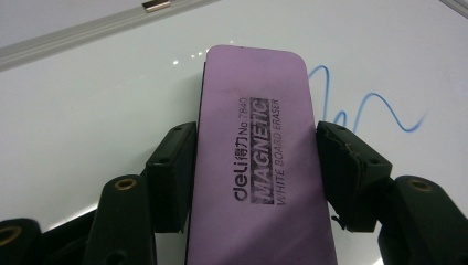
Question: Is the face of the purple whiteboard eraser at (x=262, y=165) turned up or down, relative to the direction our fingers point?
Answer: up

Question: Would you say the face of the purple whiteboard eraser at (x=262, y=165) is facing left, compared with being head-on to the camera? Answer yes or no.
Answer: no

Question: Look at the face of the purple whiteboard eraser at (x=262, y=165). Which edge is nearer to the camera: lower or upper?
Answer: lower

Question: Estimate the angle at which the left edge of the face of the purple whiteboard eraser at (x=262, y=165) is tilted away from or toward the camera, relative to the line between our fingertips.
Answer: toward by 7 deg

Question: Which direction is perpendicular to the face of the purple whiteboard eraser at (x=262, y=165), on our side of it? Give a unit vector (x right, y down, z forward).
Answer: [0.12, -0.43, -0.89]

